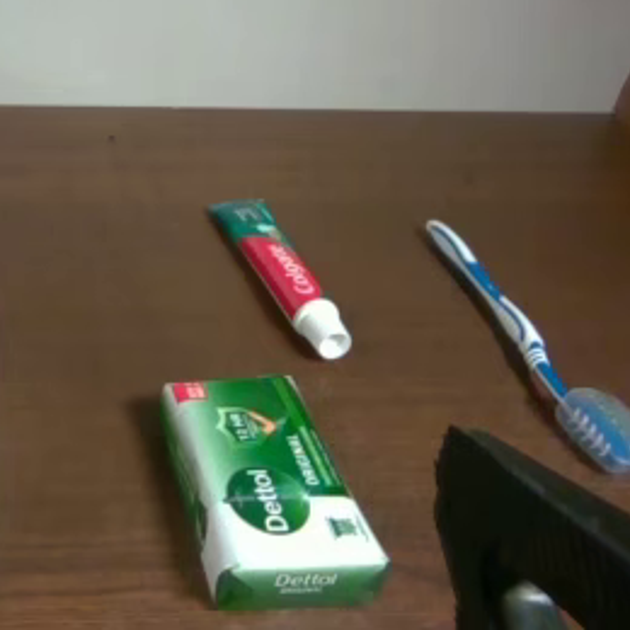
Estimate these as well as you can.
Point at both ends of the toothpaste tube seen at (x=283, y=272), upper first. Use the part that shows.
(x=228, y=194) and (x=341, y=355)
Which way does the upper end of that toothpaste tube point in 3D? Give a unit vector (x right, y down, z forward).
x=-0.38, y=-0.57, z=0.73
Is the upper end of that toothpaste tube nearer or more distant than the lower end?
More distant
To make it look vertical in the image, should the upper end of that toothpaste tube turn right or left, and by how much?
Turn it right by 35 degrees
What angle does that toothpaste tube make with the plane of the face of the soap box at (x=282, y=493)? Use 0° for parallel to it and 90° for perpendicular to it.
2 degrees
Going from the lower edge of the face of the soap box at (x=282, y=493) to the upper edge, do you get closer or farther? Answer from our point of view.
Farther
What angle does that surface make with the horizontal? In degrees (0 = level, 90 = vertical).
1 degree
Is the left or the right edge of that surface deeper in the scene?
Right
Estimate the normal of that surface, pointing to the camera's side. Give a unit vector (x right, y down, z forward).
x=0.21, y=-0.79, z=-0.57
